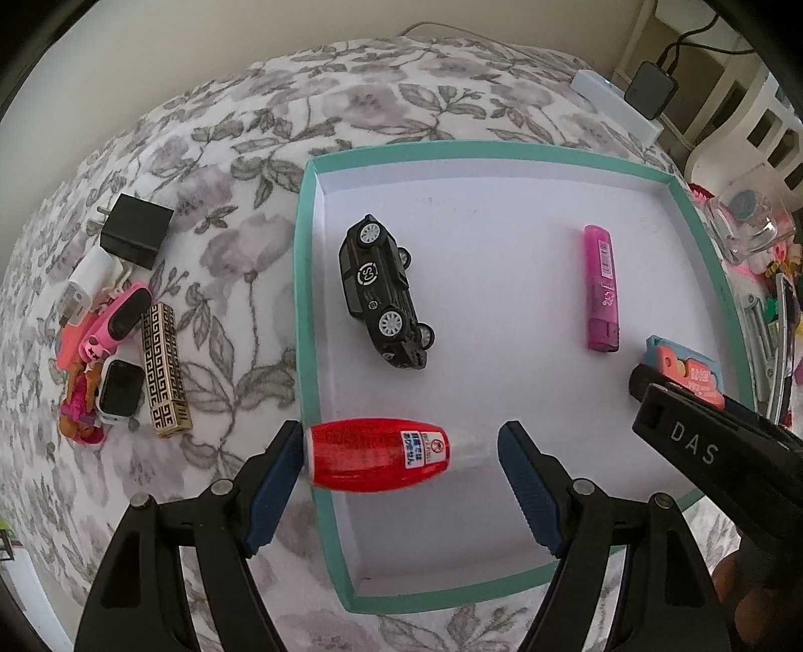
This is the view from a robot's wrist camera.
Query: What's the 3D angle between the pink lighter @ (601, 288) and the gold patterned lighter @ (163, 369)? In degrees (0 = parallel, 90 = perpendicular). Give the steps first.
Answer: Ends: lower (602, 352); upper (595, 224)
Axis, upper to lower (right, down, forward): x=-0.21, y=0.93, z=-0.29
Other ends: upper (159, 301); lower (174, 436)
Other axis, lower to upper: x=-0.35, y=-0.89, z=0.30
Result: 33°.
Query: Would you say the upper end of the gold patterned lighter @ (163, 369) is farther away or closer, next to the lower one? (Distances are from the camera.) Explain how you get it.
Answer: Ends: upper (159, 301); lower (174, 436)
Axis, lower to upper (right, down, forward): x=-0.35, y=-0.89, z=0.30
Result: Farther away.
